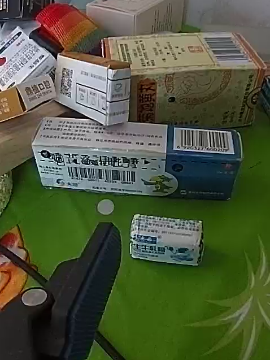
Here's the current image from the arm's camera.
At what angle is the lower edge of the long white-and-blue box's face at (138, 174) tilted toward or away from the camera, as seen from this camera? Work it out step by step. Normal (right, down, forward): x=-0.09, y=0.72, z=-0.69
Result: 45° away
